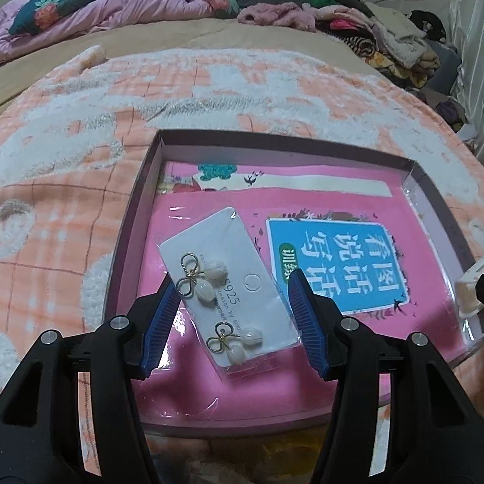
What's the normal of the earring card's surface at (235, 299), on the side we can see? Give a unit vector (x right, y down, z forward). x=-0.01, y=-0.08, z=-1.00
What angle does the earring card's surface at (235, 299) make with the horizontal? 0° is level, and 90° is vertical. 29 deg
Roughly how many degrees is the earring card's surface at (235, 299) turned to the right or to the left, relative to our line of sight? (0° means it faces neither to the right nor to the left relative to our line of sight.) Left by 2 deg
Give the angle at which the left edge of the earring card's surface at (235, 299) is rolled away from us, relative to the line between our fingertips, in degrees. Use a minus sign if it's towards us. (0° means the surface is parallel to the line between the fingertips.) 4
